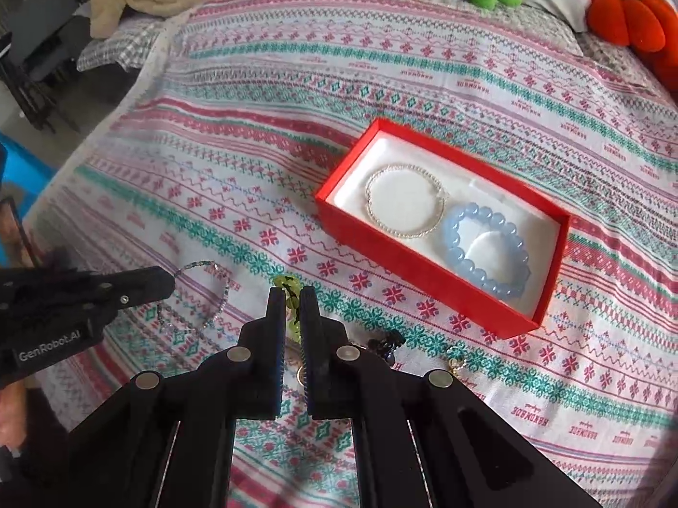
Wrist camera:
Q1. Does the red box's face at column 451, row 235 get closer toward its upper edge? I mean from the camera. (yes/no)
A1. no

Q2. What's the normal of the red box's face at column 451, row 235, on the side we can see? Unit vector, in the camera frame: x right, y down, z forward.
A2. [-0.15, -0.38, -0.92]

